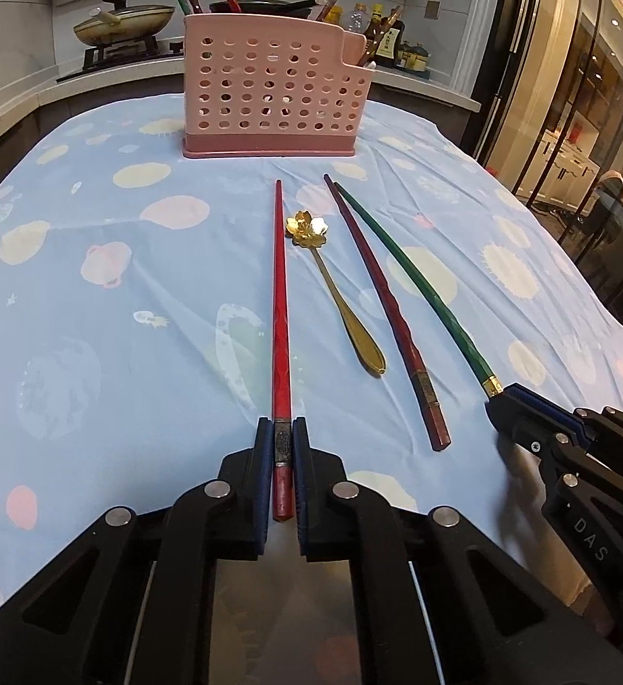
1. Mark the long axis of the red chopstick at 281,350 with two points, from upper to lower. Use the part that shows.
278,179 and 283,520
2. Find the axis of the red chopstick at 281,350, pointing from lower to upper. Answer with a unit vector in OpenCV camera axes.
x=-0.07, y=-0.81, z=0.59
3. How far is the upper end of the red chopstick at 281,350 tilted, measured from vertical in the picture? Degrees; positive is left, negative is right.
1
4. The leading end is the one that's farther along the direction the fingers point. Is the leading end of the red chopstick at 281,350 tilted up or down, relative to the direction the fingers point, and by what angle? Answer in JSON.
{"direction": "up", "degrees": 38}
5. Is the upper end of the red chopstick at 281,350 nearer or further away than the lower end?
further away
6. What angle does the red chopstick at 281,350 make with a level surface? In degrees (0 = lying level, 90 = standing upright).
2 degrees
